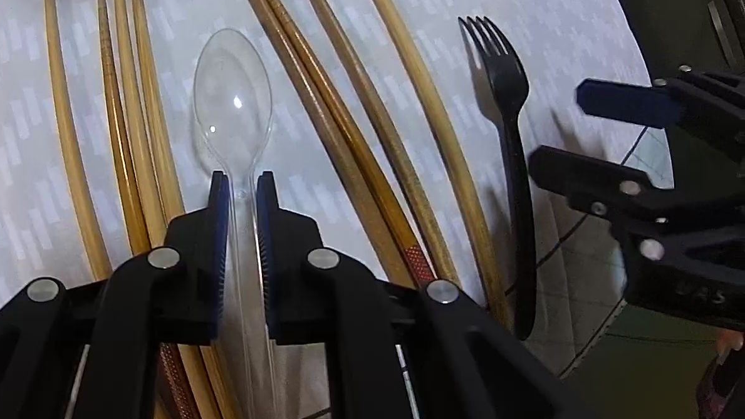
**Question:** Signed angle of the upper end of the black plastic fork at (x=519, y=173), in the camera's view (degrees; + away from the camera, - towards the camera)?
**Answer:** -6

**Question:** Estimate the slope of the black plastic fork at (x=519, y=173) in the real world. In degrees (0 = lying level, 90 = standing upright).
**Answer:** 3°

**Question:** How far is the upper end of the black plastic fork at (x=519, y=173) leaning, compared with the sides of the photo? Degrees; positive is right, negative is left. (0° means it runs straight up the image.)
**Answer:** -6

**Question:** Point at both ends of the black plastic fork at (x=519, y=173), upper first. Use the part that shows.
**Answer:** (x=485, y=10) and (x=520, y=340)

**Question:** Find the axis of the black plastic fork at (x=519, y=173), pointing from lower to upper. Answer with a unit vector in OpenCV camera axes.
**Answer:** (-0.12, -0.99, -0.11)

